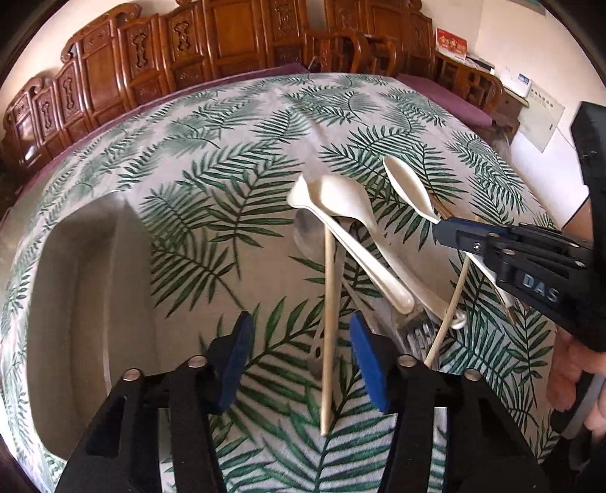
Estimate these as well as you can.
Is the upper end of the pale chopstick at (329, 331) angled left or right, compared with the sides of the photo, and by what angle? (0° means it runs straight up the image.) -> 1 degree right
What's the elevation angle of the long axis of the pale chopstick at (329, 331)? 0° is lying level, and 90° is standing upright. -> 2 degrees
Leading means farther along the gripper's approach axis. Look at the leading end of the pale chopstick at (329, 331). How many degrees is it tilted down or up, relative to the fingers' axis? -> 46 degrees up
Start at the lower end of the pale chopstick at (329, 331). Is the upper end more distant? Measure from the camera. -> Yes
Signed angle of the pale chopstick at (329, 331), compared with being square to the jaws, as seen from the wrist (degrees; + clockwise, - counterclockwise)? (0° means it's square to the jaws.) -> 4
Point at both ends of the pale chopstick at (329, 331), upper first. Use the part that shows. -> (329, 226) and (325, 435)
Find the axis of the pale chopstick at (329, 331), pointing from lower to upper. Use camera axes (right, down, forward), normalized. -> [0.05, -0.85, 0.52]
